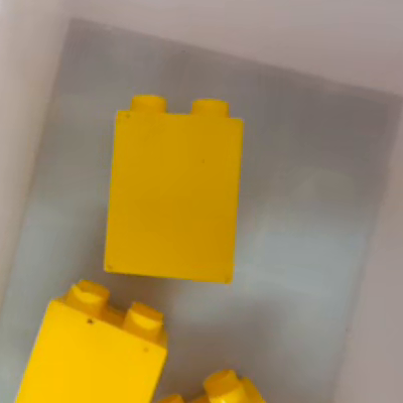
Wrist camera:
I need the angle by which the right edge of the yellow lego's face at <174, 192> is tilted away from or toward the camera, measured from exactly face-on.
away by 2 degrees
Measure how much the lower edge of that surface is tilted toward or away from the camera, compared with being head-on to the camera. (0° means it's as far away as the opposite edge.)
toward by 2 degrees
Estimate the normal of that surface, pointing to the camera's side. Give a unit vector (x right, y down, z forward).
(0.08, -0.03, -1.00)
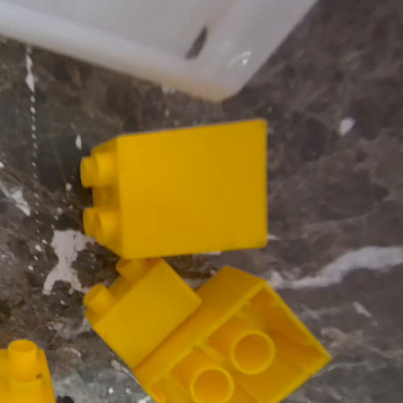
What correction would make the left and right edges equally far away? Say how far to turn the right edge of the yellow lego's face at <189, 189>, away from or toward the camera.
turn it toward the camera by 27 degrees
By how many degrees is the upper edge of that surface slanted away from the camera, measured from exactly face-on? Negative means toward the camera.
-3
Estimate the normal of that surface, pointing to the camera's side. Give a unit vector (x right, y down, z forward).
(0.47, 0.07, -0.88)
